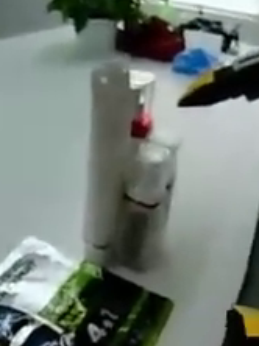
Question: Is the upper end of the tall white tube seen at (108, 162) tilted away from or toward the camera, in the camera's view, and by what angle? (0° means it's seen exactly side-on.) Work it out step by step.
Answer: Ends: upper (115, 61); lower (95, 262)
Axis, lower to upper (right, down, forward): [0.13, -0.87, -0.47]
Result: 30° toward

